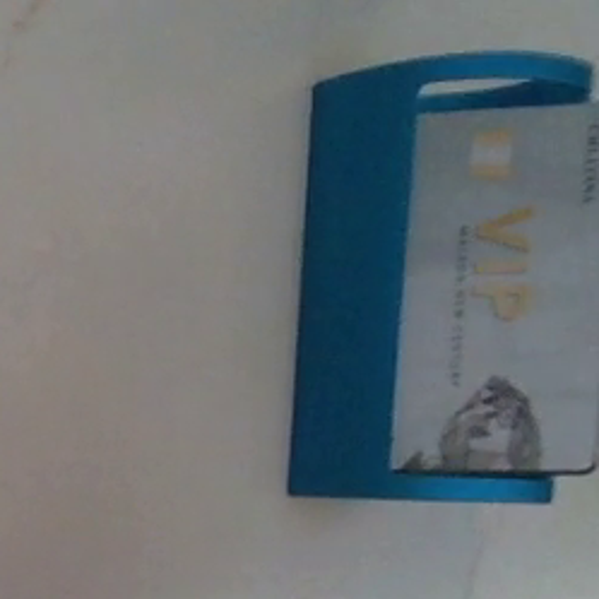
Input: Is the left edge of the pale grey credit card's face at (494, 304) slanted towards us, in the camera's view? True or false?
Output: True
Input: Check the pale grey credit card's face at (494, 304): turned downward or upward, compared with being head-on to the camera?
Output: Up
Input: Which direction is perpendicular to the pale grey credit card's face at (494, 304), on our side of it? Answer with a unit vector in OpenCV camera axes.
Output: (0.39, -0.24, -0.89)
